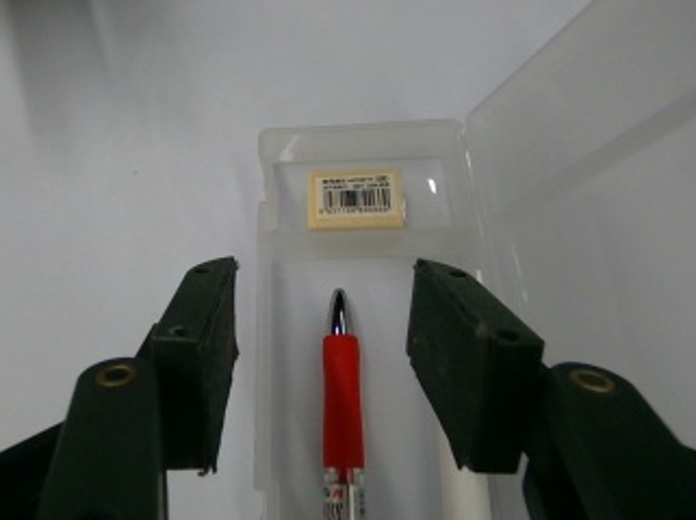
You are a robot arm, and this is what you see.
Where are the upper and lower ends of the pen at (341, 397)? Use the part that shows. (338, 289) and (345, 519)
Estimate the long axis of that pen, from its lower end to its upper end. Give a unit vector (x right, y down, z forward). (-0.04, -0.90, 0.44)
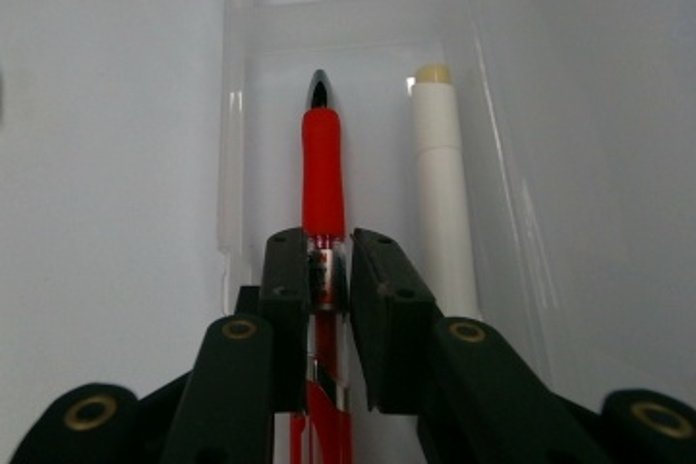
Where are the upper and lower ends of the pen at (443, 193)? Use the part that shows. (432, 63) and (453, 318)
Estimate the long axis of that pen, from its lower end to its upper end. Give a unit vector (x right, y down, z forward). (-0.01, -0.97, 0.26)
